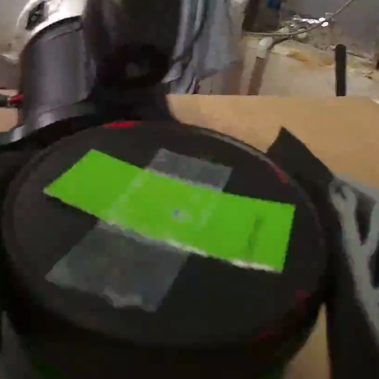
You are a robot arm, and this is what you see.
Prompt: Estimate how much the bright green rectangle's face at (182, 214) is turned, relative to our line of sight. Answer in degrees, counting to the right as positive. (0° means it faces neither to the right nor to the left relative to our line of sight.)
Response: 8

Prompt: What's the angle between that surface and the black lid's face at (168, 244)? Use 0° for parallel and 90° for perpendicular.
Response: 1°

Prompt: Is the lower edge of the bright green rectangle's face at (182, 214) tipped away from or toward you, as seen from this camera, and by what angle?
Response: Toward by 47°

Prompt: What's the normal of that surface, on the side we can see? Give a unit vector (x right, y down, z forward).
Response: x=0.10, y=-0.76, z=-0.64

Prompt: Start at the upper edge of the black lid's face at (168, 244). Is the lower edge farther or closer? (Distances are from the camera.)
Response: Closer

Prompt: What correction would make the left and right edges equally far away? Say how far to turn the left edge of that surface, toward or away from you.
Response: Turn it away from me by 6°

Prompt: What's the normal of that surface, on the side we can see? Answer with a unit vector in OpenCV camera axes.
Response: x=0.10, y=-0.75, z=-0.65

